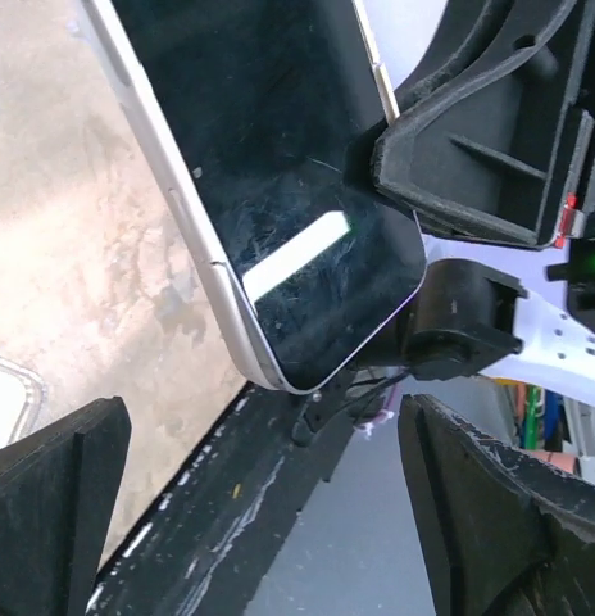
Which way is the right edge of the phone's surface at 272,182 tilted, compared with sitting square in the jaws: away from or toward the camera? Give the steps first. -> Normal (right, down, forward): (0.68, 0.05, -0.74)
Line between the fingertips: (1.00, 0.01, 0.01)
Result: Away from the camera.
